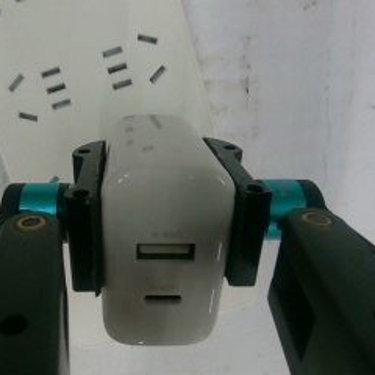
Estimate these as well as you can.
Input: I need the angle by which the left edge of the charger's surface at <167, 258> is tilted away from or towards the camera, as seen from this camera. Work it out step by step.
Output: Normal (right, down, forward): [0.16, 0.36, -0.92]
Result: 7 degrees towards the camera
